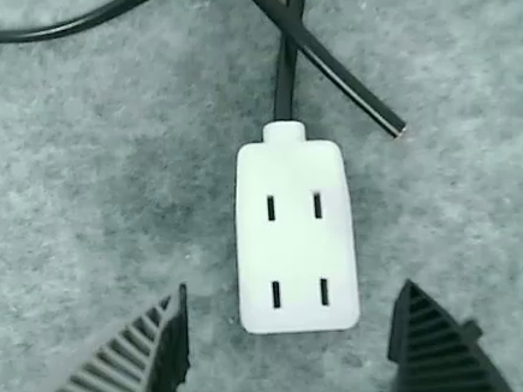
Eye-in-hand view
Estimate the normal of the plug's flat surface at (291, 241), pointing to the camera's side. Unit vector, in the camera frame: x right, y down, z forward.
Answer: (0.05, -0.18, -0.98)
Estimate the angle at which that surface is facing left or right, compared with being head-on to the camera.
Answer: 6 degrees right
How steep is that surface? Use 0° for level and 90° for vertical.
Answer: 8 degrees
